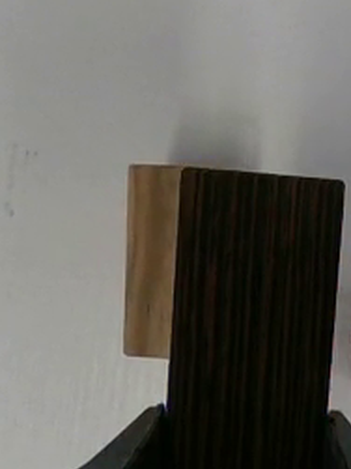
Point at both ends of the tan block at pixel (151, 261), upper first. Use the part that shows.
(158, 164) and (145, 357)

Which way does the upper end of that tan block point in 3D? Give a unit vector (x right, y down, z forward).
(0.08, -1.00, 0.00)

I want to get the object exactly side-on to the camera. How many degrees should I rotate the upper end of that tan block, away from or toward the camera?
turn it 2 degrees away from the camera

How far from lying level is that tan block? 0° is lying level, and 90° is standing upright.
0 degrees

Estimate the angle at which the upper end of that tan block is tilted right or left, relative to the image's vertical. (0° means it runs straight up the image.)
4 degrees right

